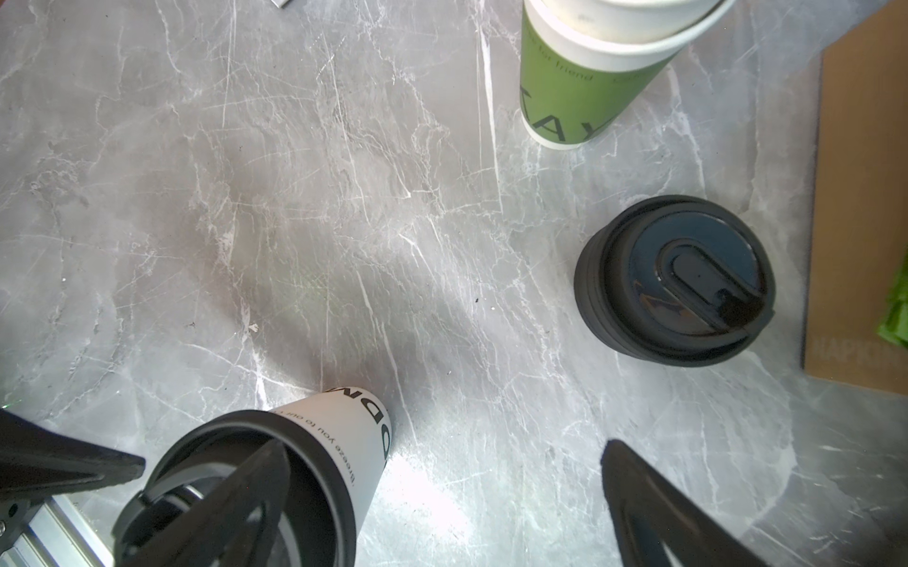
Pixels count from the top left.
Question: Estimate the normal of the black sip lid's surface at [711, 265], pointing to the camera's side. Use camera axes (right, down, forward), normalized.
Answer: x=-0.13, y=-0.16, z=-0.98

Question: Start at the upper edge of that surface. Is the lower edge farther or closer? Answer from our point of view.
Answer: closer

